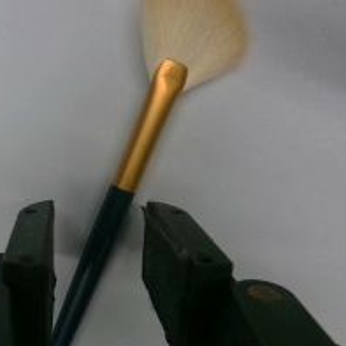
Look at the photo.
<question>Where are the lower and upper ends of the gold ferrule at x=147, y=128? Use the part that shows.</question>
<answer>x=122, y=189 and x=175, y=61</answer>
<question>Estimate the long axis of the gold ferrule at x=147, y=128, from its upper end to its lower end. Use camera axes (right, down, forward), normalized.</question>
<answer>(-0.39, 0.92, 0.08)</answer>
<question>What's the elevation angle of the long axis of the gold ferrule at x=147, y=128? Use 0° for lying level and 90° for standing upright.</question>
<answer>1°</answer>
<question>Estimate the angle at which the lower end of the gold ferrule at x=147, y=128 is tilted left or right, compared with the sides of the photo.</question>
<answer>22° left</answer>
